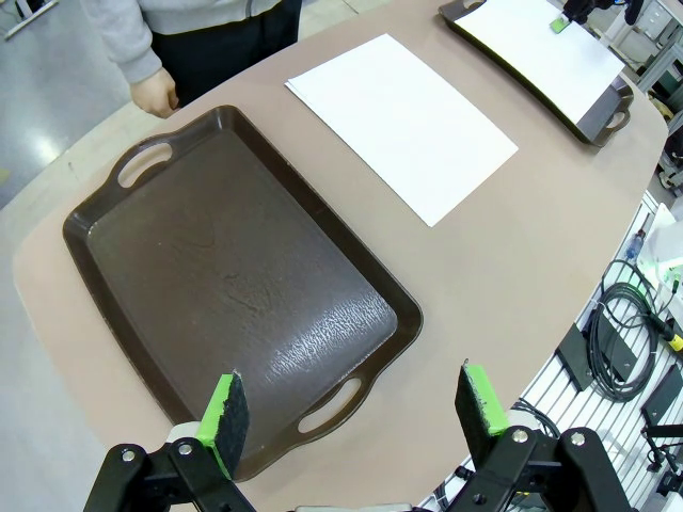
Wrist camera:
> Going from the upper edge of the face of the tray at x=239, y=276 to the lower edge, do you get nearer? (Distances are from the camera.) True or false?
True.
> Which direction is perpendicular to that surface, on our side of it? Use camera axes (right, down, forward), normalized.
x=0.10, y=-0.31, z=-0.95
